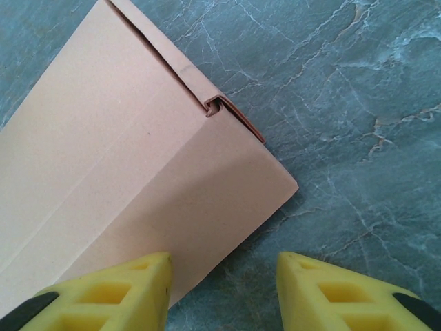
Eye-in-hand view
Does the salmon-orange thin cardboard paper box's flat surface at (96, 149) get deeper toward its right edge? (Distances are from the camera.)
No.
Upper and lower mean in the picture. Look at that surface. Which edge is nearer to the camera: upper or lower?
Lower.
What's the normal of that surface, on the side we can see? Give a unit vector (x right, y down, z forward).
[-0.48, -0.21, -0.85]
